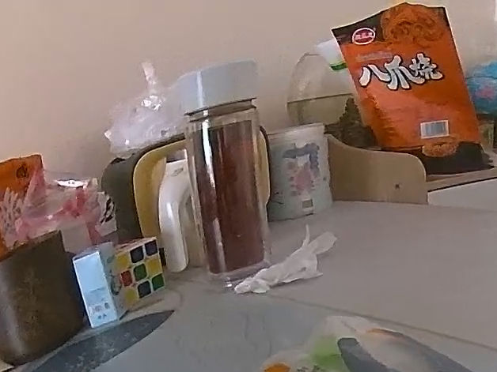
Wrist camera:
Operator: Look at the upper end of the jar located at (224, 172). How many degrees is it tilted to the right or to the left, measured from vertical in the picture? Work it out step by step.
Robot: Ends: upper (217, 64); lower (240, 280)
Result: 6 deg left
